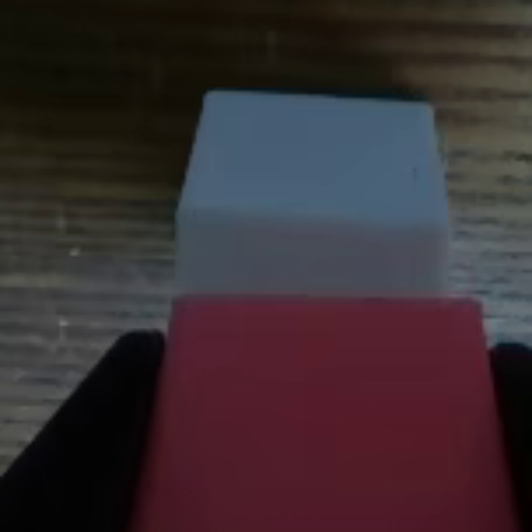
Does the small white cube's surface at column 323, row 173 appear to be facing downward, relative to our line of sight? no
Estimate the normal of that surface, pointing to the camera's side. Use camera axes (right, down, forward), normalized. (0.04, -0.80, -0.60)
